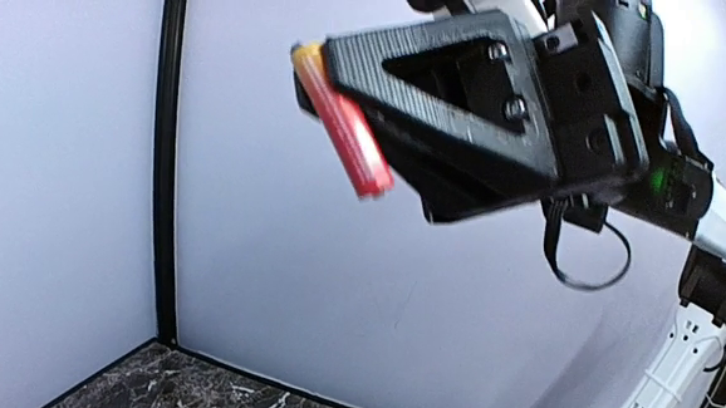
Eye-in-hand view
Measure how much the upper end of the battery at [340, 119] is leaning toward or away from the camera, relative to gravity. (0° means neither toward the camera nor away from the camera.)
away by 17 degrees
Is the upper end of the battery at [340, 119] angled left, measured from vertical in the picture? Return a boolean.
true
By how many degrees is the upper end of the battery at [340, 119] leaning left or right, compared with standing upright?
left by 37 degrees
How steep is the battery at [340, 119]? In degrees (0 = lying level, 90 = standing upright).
51 degrees
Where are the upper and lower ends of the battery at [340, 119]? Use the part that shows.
[294, 47] and [384, 193]
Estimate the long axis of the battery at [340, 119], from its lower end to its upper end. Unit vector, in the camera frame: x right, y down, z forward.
x=-0.49, y=-0.87, z=0.06
